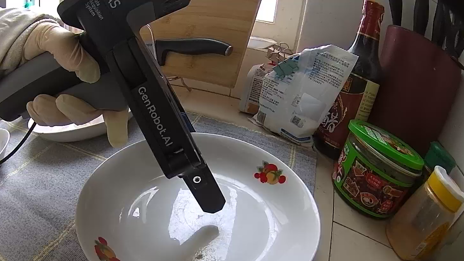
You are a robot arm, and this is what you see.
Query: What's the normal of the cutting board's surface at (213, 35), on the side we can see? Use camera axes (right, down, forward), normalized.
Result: (-0.26, -0.01, -0.96)
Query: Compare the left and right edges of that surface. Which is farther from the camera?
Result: The left edge
